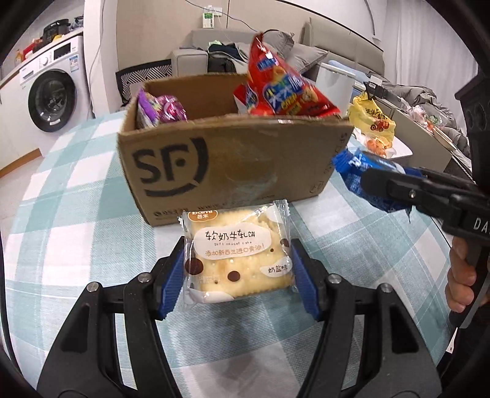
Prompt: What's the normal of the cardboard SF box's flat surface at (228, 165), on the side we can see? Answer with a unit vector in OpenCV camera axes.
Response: [0.30, 0.73, -0.61]

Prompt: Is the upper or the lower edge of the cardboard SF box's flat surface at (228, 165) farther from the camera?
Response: lower

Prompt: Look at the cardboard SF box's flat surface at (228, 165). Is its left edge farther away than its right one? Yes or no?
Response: no

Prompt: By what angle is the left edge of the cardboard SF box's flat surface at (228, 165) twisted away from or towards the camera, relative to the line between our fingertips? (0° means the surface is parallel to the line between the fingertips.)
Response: towards by 16 degrees

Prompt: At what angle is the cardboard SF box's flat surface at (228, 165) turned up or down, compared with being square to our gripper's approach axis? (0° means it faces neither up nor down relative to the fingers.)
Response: down by 32 degrees

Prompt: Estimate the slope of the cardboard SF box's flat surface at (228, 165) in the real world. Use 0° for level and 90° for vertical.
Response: 89 degrees

